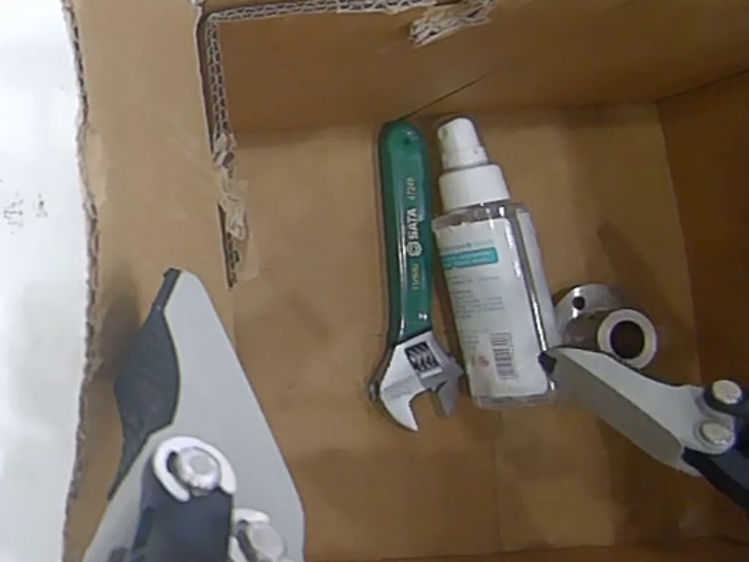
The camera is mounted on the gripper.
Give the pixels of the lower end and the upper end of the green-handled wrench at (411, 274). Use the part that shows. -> (418, 431) and (399, 120)
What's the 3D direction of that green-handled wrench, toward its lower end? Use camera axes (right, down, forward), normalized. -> x=0.04, y=1.00, z=-0.02
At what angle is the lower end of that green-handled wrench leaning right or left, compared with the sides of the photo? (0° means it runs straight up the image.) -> 4° right.
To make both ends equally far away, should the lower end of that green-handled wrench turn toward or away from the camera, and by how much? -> Turn it 2° away from the camera.
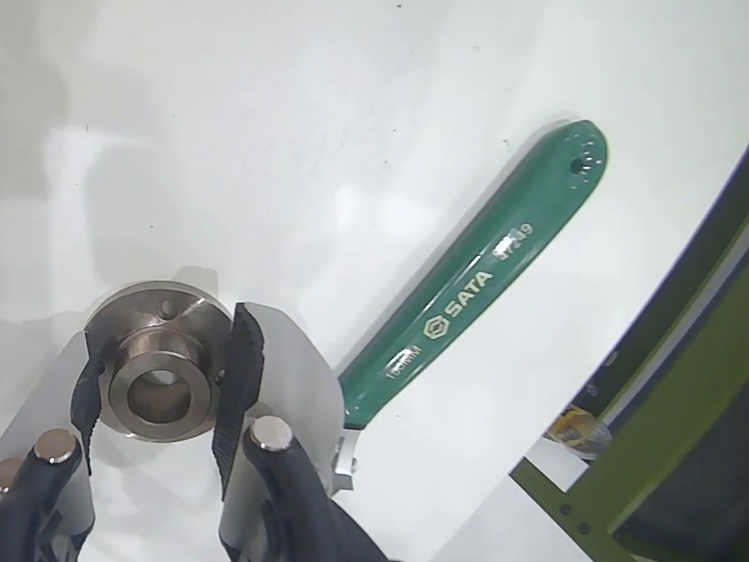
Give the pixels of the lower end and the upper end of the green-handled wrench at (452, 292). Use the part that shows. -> (334, 418) and (597, 125)
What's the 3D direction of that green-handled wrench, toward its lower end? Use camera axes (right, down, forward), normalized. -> x=-0.62, y=0.78, z=-0.01
